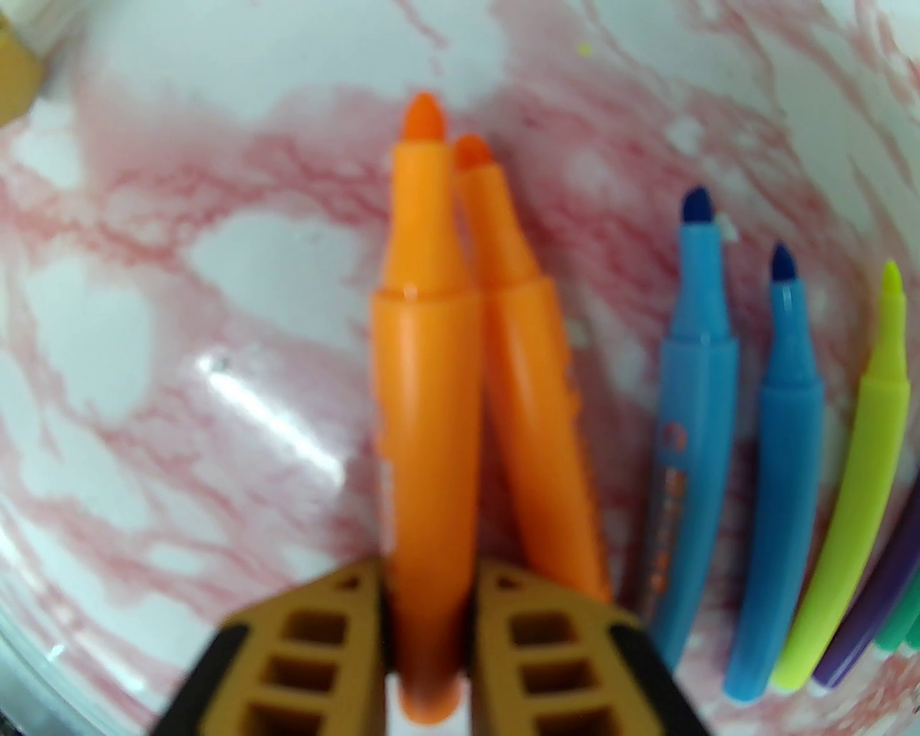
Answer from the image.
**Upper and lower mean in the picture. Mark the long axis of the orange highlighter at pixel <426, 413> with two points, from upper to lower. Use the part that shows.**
<420, 93> and <435, 723>

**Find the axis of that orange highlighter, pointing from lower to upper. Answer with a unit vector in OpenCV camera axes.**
(-0.01, -0.98, -0.21)

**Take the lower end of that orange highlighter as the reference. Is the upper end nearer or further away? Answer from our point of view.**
Nearer.

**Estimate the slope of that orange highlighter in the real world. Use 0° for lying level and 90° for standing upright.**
1°.

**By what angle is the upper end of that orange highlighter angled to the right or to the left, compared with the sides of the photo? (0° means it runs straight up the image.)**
Left by 1°.

